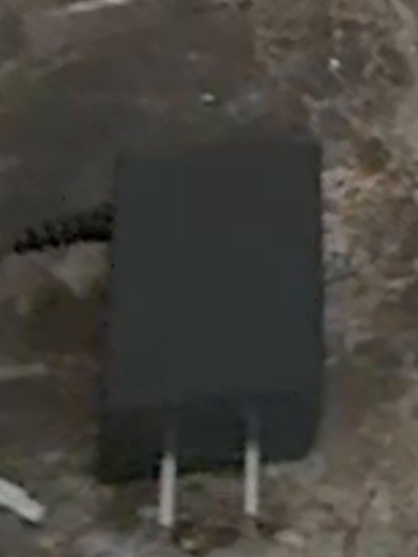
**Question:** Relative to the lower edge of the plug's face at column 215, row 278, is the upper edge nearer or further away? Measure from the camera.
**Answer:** further away

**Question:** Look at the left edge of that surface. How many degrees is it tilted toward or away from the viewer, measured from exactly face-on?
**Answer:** toward by 1 degree

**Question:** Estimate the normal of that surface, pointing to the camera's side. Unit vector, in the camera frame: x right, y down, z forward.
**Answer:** (0.01, -0.50, -0.87)

